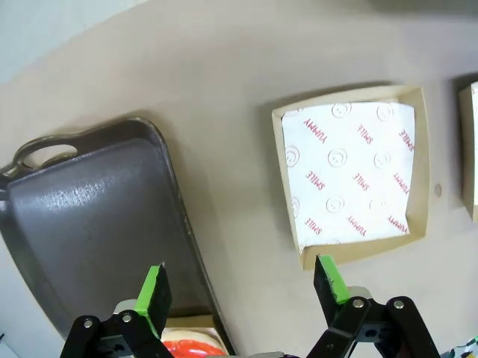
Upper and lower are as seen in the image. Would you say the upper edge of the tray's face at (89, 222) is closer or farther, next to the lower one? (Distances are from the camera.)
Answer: Closer
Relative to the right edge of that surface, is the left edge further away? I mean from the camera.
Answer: Yep
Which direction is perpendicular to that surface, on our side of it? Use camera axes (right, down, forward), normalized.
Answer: x=-0.07, y=0.27, z=-0.96
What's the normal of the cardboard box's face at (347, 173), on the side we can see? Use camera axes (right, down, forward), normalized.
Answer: x=-0.06, y=0.29, z=-0.96
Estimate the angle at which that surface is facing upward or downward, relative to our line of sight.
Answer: 16° downward
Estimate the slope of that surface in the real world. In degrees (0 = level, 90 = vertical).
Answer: 1°
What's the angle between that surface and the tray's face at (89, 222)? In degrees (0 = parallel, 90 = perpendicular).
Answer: 1°
